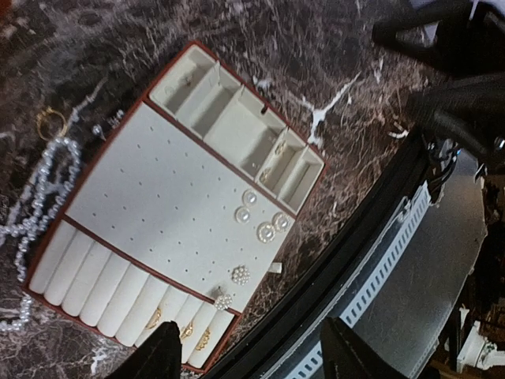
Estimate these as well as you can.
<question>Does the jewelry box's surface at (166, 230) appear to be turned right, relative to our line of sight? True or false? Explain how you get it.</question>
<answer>Normal (right, down, forward): (0.47, 0.02, -0.88)
Result: true</answer>
